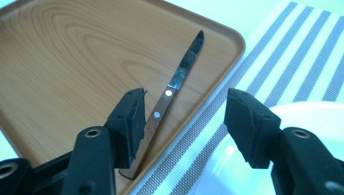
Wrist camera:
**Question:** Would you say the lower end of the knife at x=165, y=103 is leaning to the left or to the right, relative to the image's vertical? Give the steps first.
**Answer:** Ends: lower x=126, y=177; upper x=203, y=31
Result: left

